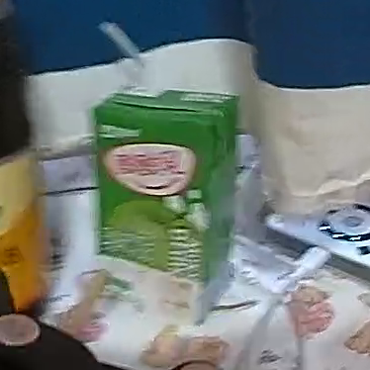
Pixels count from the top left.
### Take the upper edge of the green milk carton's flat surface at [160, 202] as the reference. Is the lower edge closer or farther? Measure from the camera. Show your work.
Normal (right, down, forward): (-0.41, 0.38, -0.83)
Result: farther

